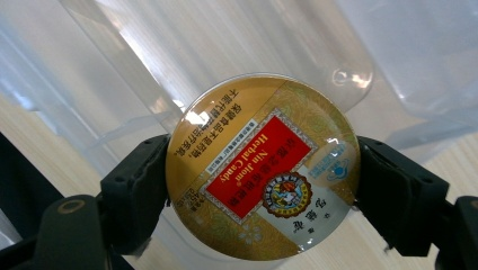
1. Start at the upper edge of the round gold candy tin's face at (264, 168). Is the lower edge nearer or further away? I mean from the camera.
Further away
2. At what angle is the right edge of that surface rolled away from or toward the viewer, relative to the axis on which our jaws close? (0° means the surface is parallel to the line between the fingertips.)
1° toward
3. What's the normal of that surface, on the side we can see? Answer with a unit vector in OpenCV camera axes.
(-0.01, 0.14, -0.99)
